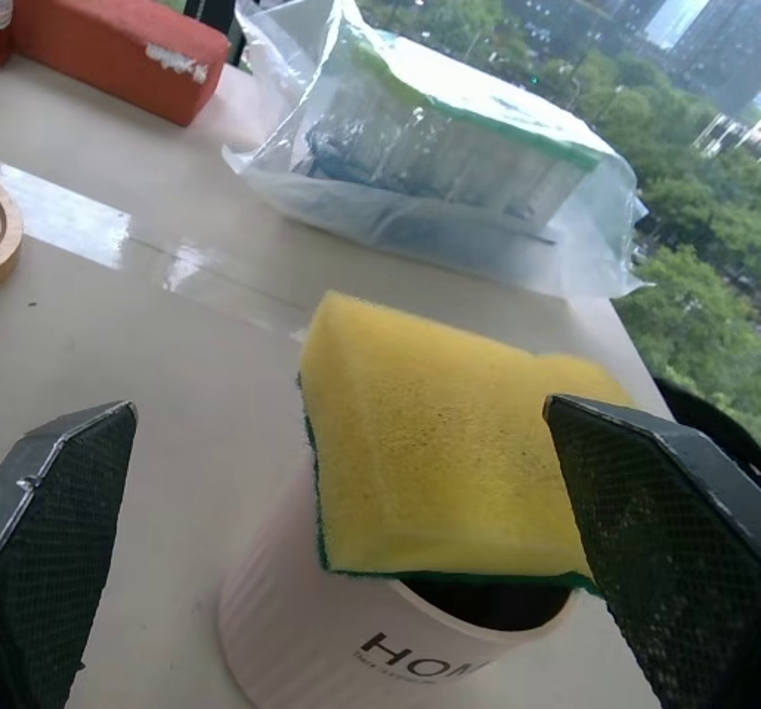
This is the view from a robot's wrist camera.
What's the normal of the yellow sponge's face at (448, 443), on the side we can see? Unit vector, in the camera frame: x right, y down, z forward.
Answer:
[0.38, -0.63, -0.68]
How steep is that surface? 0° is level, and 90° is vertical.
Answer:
10 degrees
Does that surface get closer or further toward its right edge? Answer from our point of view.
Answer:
further
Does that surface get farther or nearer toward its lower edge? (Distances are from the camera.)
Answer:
nearer
